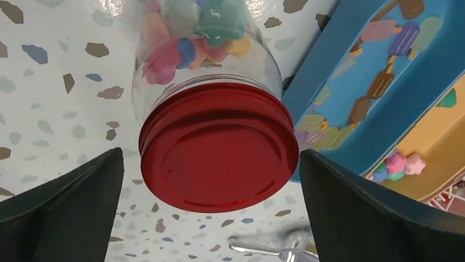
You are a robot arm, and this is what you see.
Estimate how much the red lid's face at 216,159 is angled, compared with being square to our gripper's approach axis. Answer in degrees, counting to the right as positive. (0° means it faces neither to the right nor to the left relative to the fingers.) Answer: 7
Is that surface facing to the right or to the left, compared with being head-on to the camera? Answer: right
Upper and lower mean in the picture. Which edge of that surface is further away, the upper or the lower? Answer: lower
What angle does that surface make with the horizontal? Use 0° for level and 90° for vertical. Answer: 3 degrees
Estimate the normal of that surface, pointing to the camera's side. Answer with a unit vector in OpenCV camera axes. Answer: (0.17, 0.65, -0.74)
